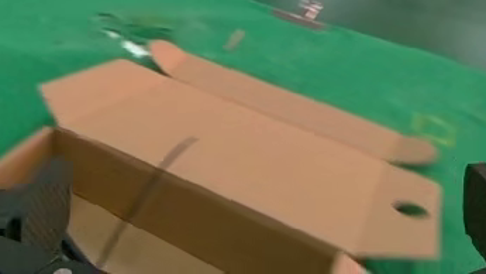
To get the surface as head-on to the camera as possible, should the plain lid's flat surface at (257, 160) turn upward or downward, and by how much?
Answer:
Turn it 64° downward.
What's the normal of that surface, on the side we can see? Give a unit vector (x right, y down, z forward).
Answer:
[0.24, -0.89, -0.40]
